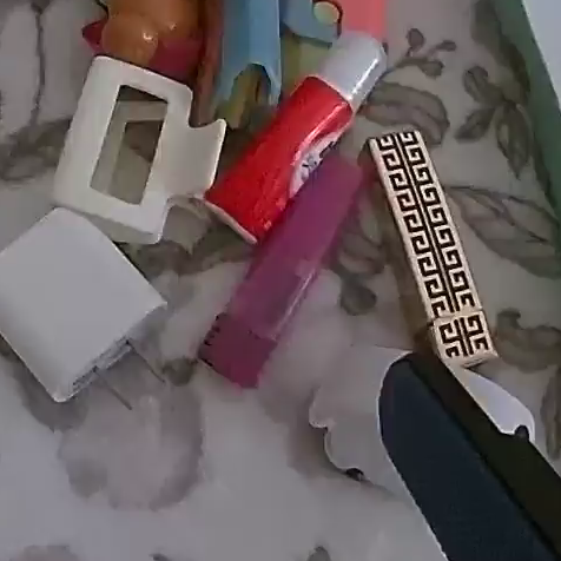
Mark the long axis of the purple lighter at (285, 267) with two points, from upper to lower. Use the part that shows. (346, 156) and (220, 375)
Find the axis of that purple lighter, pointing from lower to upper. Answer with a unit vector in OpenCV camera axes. (0.47, -0.81, 0.34)
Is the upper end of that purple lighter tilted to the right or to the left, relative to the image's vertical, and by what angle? 30° right
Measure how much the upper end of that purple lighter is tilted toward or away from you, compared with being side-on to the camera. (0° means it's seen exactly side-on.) 21° away
